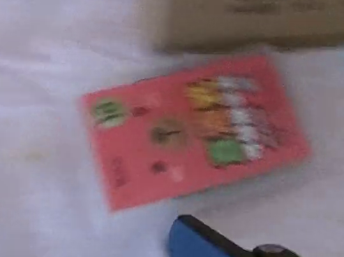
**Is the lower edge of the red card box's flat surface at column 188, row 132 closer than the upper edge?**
Yes

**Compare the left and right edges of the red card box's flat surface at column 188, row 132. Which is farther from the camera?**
Right

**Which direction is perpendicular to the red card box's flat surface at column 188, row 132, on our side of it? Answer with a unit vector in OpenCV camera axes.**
[0.15, -0.43, -0.89]

